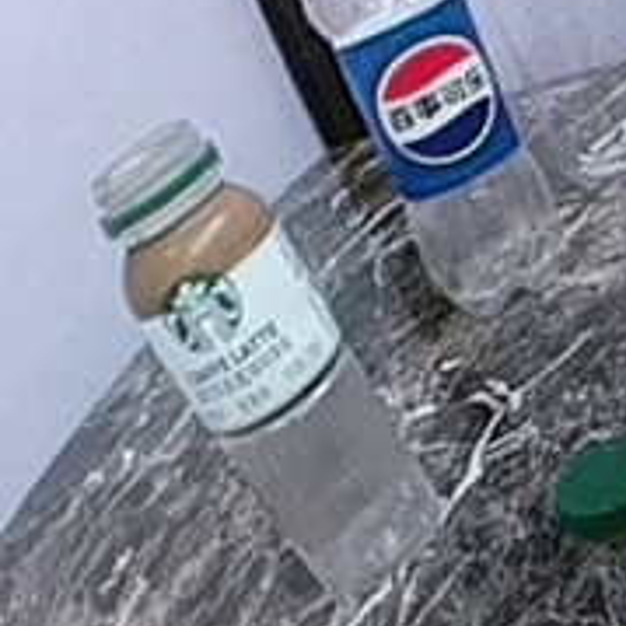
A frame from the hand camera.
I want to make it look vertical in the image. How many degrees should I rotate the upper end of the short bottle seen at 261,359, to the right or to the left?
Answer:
Turn it to the right by 33°.
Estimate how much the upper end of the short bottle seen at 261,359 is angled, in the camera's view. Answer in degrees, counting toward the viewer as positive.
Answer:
19
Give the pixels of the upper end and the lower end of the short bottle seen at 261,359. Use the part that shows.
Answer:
133,147 and 399,562
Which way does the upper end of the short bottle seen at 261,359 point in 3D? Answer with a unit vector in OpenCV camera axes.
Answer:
(-0.52, -0.80, -0.31)
